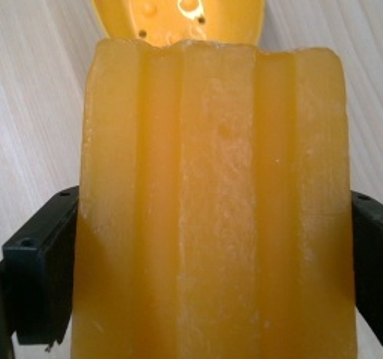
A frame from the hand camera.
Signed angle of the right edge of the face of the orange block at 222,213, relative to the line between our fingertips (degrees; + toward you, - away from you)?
1
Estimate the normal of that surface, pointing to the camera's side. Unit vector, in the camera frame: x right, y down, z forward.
(0.04, -0.11, -0.99)
